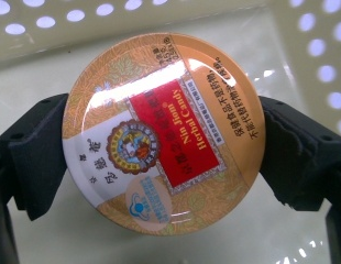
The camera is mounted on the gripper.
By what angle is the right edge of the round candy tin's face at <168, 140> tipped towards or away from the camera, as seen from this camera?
Away by 9°
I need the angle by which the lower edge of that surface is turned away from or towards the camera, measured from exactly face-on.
Towards by 2°
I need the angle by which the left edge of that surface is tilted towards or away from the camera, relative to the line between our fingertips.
Towards by 3°
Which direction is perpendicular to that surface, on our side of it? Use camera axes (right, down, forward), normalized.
[0.17, -0.07, -0.98]
